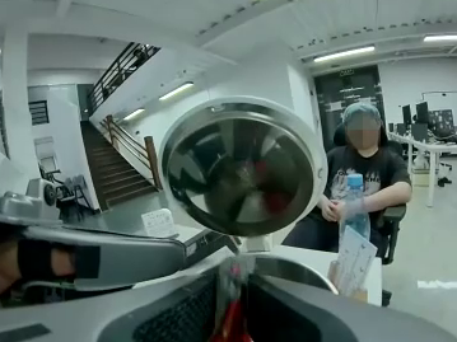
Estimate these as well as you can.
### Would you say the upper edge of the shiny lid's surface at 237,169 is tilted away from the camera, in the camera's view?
no

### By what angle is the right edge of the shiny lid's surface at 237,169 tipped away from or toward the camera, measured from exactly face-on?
4 deg toward

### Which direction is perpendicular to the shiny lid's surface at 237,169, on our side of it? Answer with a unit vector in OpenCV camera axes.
(-0.11, 0.51, -0.86)

